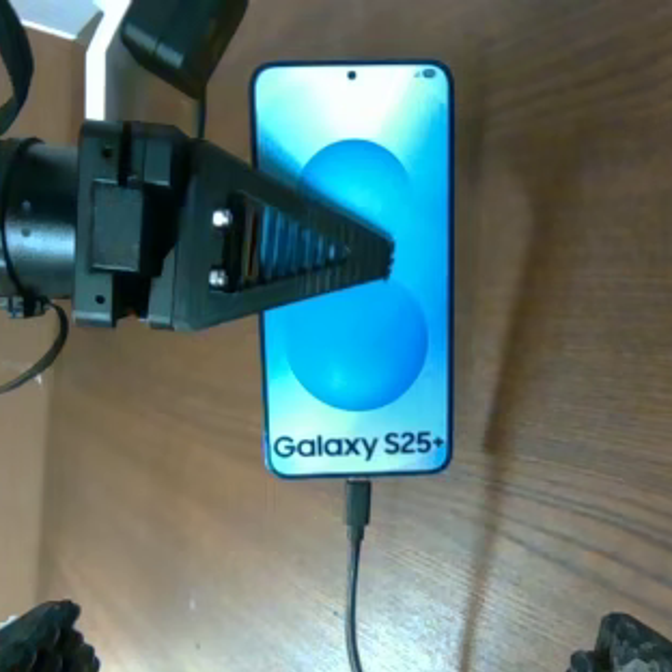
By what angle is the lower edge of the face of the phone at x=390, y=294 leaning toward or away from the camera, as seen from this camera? Away by 2°.
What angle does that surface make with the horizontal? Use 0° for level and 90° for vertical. 54°.
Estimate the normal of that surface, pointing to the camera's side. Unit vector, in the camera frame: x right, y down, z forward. x=-0.03, y=0.10, z=-0.99
